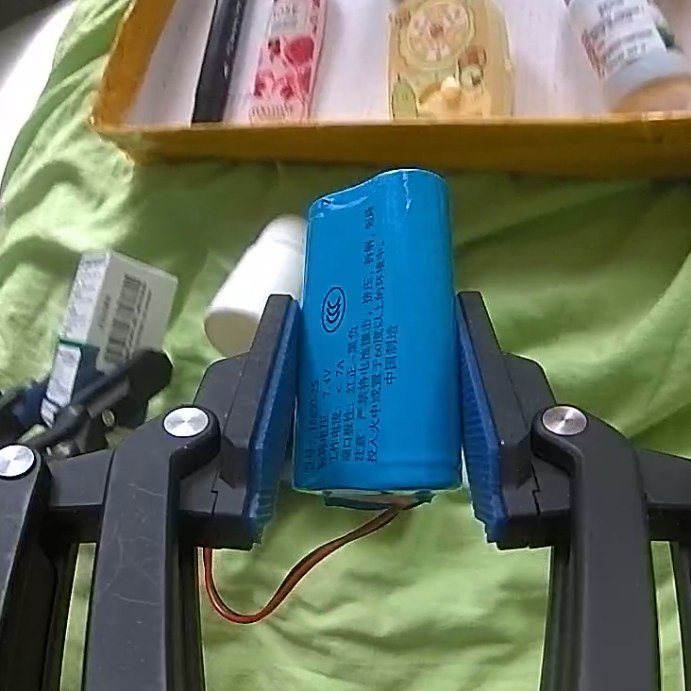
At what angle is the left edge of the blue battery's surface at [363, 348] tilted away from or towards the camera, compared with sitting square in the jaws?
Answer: 33 degrees away from the camera.
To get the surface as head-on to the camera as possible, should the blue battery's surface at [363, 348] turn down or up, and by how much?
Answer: Turn it 14 degrees down.
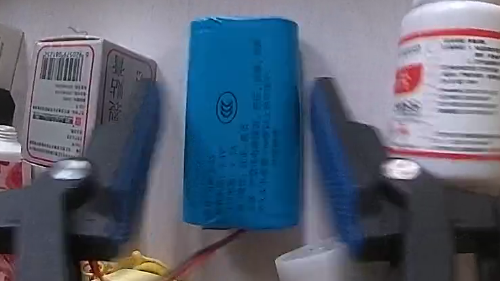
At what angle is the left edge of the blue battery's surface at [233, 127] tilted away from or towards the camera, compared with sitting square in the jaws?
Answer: 21 degrees away from the camera.
